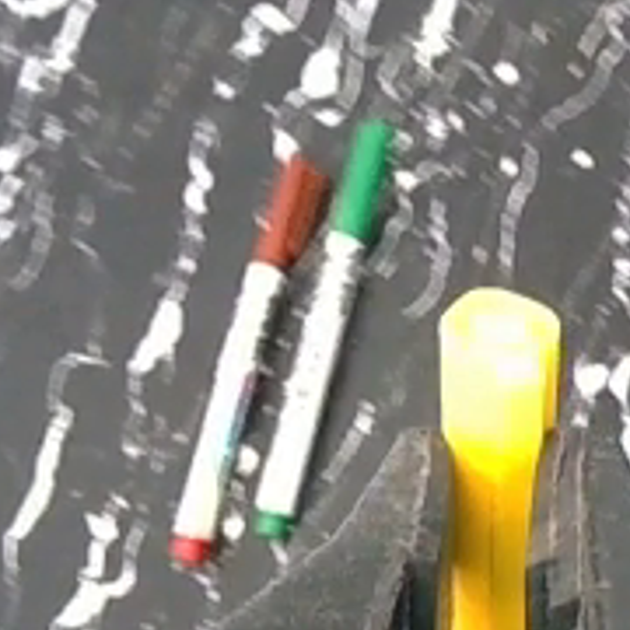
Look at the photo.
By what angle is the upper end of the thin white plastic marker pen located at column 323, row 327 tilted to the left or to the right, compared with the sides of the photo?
right by 15 degrees
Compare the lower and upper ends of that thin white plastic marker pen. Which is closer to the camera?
lower
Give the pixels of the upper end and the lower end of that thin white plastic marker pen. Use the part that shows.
column 378, row 121 and column 269, row 537
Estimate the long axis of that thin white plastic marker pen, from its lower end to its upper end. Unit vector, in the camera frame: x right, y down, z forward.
[0.24, -0.94, 0.24]
